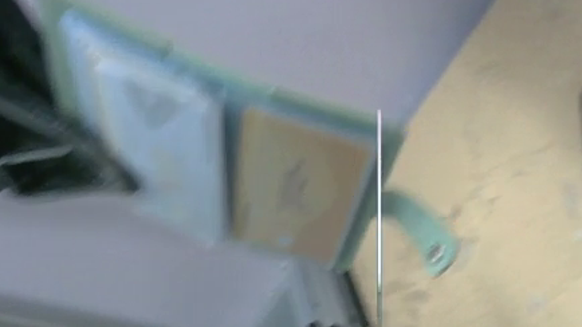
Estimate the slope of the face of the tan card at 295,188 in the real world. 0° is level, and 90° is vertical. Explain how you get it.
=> Normal (right, down, forward): x=-0.24, y=0.64, z=-0.73
Up: x=-0.86, y=-0.37, z=-0.36
Result: 76°
